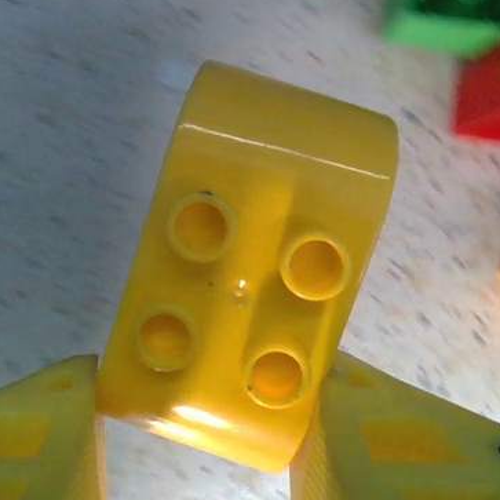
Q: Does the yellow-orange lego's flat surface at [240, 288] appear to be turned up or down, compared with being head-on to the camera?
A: down
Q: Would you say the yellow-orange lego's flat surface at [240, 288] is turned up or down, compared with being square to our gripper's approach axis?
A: up
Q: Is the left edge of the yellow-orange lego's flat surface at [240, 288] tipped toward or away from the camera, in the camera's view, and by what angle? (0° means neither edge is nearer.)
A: toward by 2°
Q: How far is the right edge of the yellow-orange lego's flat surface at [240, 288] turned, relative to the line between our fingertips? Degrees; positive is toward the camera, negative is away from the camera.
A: 2
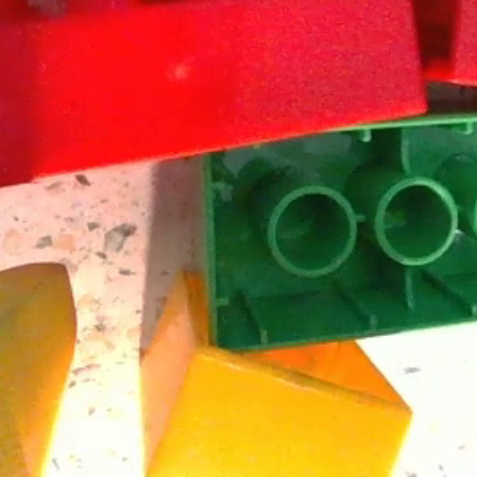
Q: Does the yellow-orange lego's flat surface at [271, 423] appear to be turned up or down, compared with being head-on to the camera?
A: down
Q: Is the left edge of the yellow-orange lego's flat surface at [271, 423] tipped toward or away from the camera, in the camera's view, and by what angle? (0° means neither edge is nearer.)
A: toward by 9°
